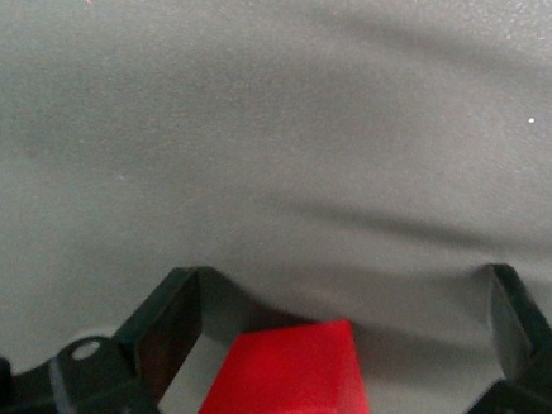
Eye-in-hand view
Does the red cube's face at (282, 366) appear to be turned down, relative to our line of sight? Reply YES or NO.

NO

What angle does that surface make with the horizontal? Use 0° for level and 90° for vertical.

84 deg

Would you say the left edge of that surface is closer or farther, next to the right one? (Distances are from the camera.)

farther

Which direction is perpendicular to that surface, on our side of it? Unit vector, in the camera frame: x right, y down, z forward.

x=-0.17, y=-0.90, z=-0.39

